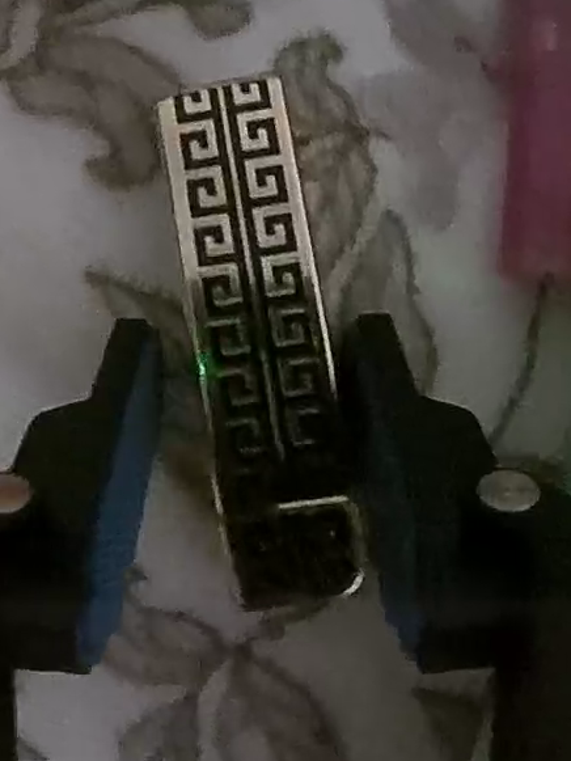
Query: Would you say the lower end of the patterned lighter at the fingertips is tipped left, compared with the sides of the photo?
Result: nope
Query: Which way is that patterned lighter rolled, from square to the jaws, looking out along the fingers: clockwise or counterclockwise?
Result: counterclockwise
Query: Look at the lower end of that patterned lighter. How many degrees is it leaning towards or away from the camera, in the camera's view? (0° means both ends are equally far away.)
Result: 3° towards
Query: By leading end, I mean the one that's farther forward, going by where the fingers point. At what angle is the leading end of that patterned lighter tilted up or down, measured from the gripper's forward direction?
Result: 57° up
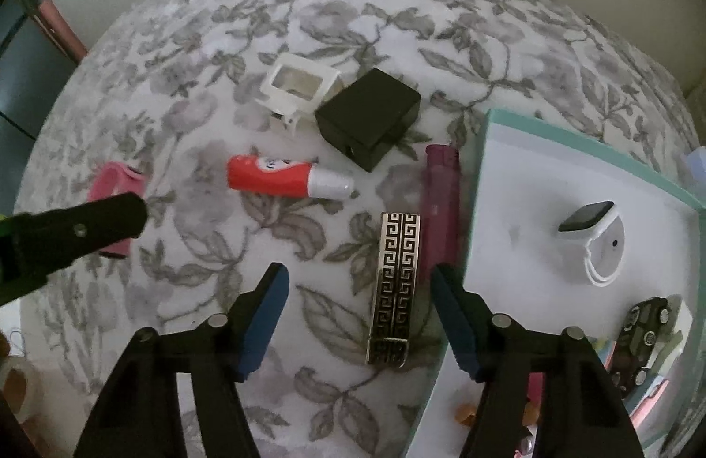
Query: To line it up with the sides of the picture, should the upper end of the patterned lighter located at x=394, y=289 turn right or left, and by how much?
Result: turn it 6° left
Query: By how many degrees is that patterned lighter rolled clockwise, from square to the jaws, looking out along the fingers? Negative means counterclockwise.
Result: 8
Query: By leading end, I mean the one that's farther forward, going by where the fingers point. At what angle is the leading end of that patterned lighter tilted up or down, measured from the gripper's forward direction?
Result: 56° up
